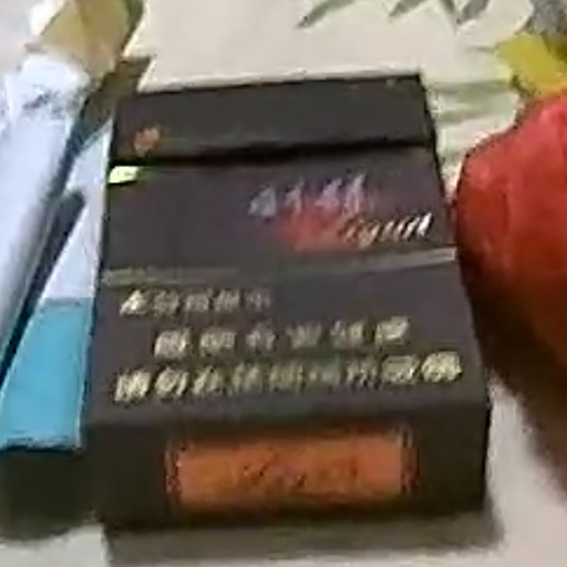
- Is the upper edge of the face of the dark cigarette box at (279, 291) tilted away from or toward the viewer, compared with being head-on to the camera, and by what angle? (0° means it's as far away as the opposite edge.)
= 51° away from the viewer.
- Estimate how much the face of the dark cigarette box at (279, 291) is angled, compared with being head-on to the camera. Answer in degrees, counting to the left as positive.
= 5
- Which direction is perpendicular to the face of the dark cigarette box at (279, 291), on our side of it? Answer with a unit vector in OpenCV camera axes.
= [-0.05, -0.78, -0.63]
